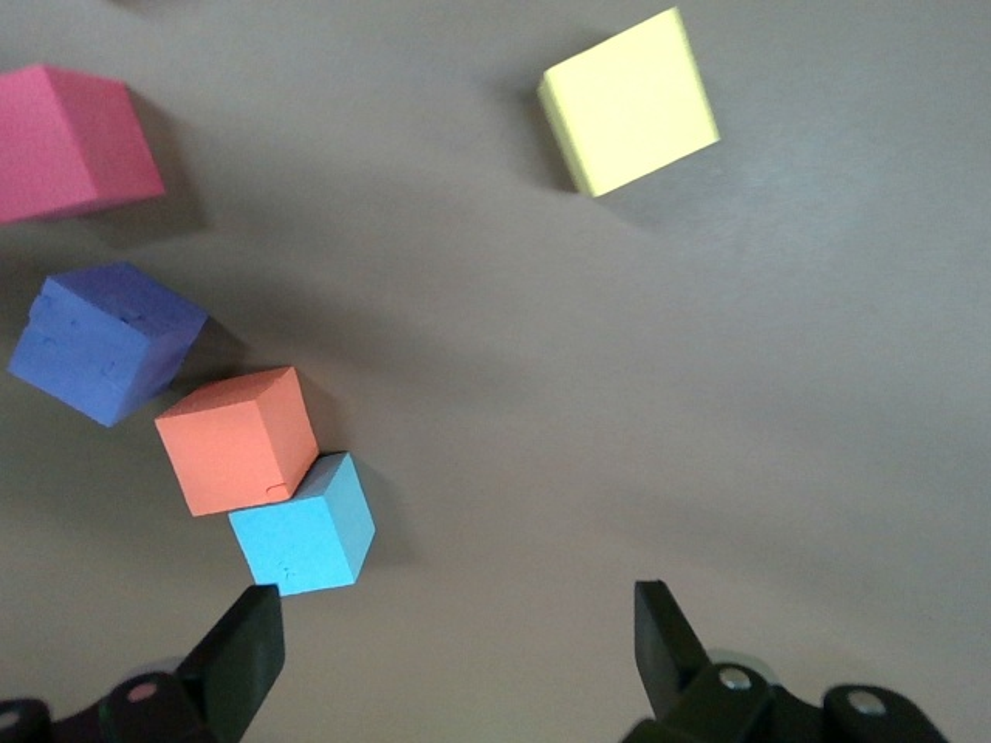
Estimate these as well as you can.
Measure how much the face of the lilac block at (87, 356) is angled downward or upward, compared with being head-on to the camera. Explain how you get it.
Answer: Normal (right, down, forward): [-0.03, 0.33, -0.94]
Result: 22° downward
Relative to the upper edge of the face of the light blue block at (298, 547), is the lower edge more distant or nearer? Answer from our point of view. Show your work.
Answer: Normal (right, down, forward): [-0.01, 0.31, -0.95]
Result: More distant
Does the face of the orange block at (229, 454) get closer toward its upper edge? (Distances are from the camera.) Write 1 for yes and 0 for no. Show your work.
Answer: Normal (right, down, forward): [0.02, 0.31, -0.95]
Result: 1
